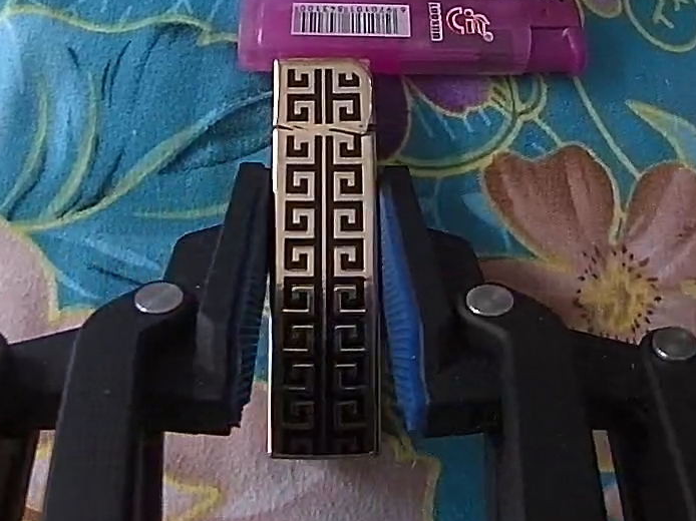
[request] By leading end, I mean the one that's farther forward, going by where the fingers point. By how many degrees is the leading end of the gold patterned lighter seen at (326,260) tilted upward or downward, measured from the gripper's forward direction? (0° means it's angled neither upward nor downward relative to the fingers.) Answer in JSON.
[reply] {"direction": "up", "degrees": 49}
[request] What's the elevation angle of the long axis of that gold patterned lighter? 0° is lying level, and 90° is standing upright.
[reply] 2°.
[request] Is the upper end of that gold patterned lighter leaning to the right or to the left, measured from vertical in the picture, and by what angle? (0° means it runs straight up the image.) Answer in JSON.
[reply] {"direction": "left", "degrees": 1}
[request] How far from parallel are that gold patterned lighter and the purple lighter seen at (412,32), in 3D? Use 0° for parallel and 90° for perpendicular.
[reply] 86°.
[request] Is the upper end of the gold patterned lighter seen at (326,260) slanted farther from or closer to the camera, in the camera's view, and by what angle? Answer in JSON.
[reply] {"direction": "farther", "degrees": 4}
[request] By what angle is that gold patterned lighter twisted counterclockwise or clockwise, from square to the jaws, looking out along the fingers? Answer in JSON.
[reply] {"direction": "CCW", "degrees": 1}
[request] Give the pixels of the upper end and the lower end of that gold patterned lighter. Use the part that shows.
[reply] (321,60) and (330,457)
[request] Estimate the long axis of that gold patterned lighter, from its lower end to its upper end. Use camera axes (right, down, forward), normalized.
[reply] [-0.03, -1.00, 0.06]
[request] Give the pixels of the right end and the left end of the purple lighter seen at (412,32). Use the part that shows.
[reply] (586,40) and (238,23)
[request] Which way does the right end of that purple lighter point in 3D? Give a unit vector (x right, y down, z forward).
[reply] [1.00, 0.04, 0.06]
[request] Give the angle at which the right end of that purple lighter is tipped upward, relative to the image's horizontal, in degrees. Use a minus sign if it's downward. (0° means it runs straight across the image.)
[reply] -3
